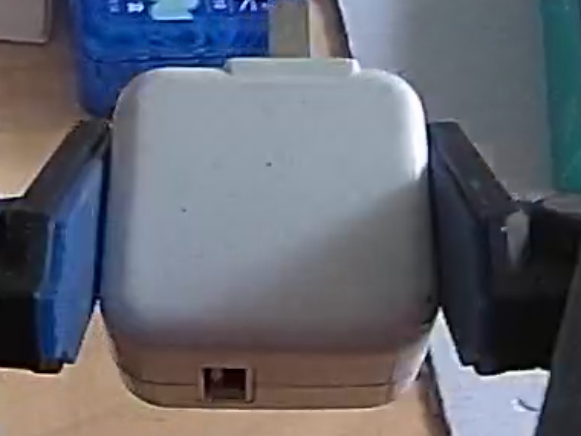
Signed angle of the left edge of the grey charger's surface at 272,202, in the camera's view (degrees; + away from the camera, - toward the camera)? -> 0
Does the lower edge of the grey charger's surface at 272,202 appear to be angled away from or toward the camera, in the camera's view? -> Toward.
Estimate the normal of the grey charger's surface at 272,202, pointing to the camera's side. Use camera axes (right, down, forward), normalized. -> x=0.01, y=-0.46, z=-0.89
